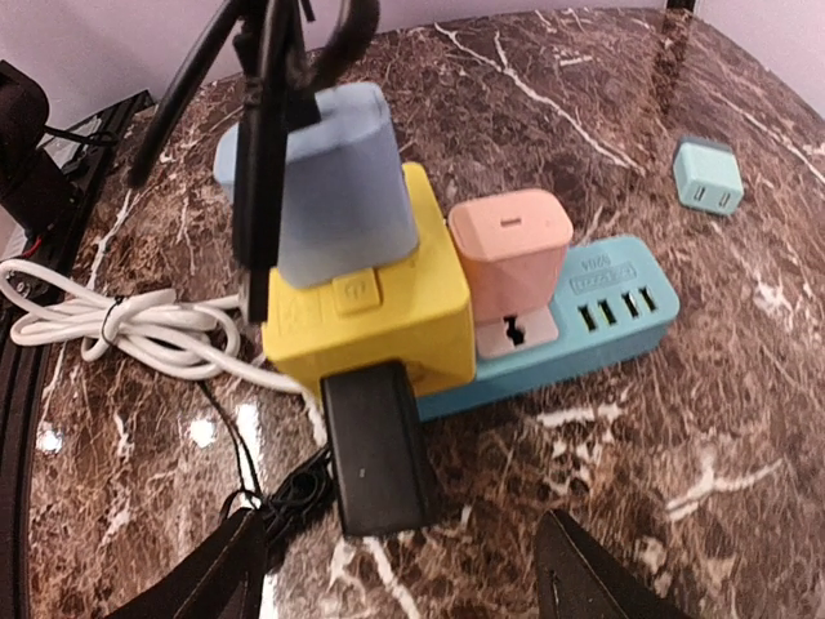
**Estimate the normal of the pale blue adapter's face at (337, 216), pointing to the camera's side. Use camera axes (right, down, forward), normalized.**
(0.22, 0.80, -0.56)

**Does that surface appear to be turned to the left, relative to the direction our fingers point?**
No.

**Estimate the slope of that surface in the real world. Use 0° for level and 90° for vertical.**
88°.

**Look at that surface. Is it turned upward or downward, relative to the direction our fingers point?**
Downward.

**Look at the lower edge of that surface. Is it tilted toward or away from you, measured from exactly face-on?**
Away from me.

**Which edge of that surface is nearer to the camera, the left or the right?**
The left edge.

